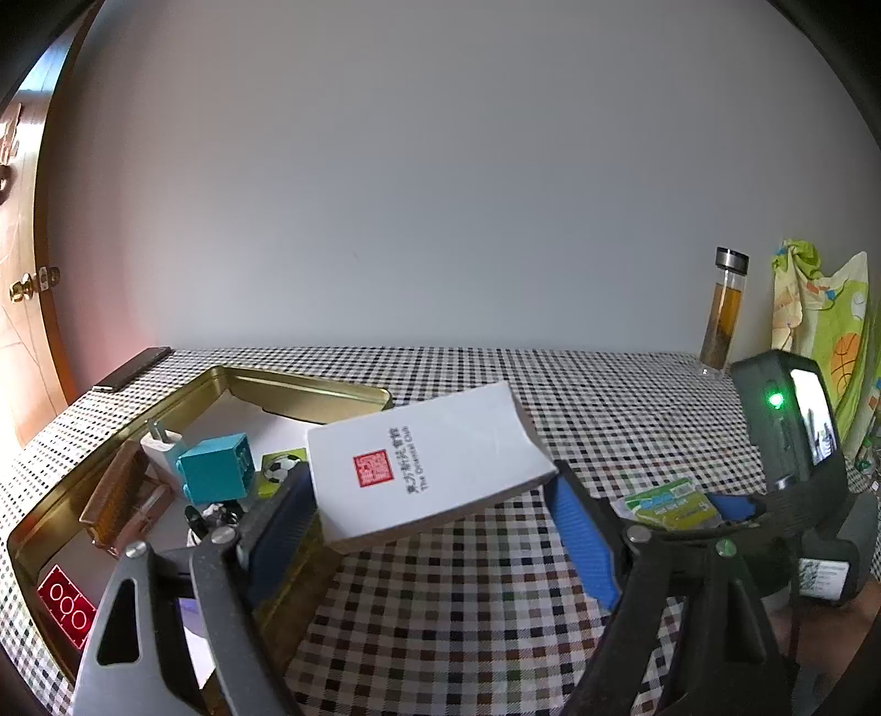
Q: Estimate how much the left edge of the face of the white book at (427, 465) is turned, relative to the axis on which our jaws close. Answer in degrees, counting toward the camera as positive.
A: -1
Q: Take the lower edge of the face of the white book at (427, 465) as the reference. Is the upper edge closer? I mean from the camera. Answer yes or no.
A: no
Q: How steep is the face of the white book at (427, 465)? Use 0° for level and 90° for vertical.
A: 28 deg
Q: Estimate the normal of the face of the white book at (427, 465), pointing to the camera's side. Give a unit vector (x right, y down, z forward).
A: [0.02, -0.64, -0.77]
